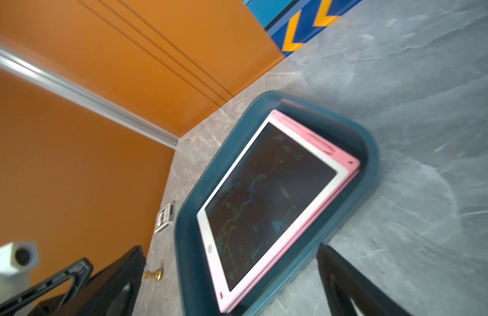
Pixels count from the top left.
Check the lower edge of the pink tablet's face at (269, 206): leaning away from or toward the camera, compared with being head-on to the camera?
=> Toward
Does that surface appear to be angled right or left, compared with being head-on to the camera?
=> Left
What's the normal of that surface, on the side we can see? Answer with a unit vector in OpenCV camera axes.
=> [-0.69, -0.38, -0.61]
